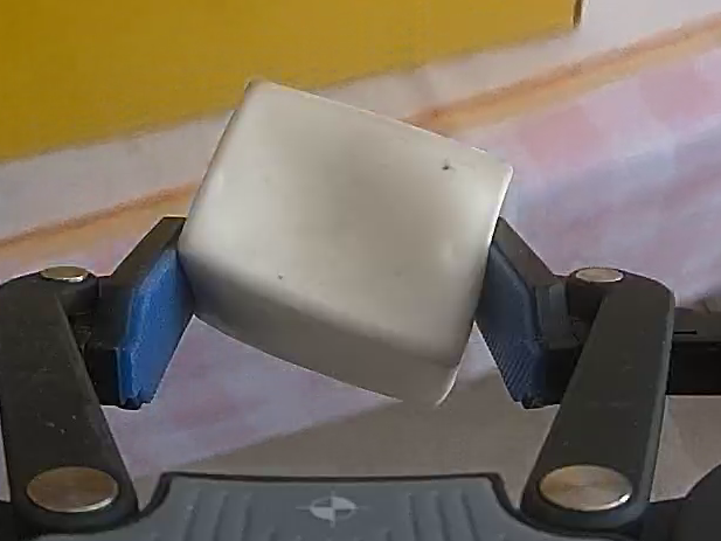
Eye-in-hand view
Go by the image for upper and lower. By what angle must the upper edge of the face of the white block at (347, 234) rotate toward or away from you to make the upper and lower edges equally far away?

turn it 22 deg toward me

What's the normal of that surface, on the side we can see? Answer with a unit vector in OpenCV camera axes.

(-0.01, -0.33, -0.94)

